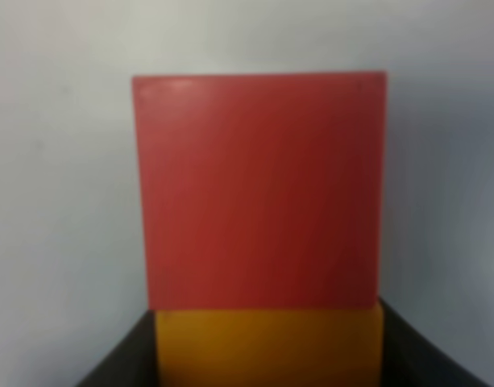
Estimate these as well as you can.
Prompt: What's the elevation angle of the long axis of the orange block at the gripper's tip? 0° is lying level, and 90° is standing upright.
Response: 1°

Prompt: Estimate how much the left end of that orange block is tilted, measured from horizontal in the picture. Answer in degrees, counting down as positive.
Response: 1

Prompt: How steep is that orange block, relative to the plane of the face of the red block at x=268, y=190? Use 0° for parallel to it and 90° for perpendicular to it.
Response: 1°

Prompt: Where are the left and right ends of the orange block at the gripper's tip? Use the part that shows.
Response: x=154, y=351 and x=385, y=345

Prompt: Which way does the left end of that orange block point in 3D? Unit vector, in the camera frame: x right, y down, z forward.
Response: x=-1.00, y=0.03, z=0.02

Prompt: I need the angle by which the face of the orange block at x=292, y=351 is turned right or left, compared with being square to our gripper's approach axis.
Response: left by 2°

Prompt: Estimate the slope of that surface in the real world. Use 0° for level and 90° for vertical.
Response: 2°

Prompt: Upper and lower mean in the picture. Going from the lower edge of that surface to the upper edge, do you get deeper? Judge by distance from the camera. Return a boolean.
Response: false

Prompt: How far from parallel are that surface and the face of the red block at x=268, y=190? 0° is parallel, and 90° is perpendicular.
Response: 4°

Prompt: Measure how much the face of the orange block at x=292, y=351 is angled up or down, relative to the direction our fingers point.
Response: up by 8°

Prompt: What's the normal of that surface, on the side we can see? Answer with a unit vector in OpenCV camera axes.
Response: x=0.01, y=0.25, z=-0.97

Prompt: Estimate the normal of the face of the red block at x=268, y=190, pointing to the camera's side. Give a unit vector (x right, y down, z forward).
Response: x=0.01, y=0.19, z=-0.98

